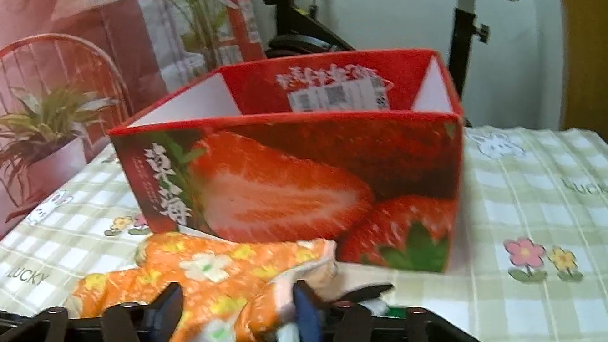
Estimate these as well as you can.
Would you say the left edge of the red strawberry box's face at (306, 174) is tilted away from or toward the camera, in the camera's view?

Away

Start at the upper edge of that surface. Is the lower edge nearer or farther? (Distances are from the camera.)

Farther

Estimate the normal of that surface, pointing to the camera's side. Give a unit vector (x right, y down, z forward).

x=-0.31, y=0.50, z=-0.81

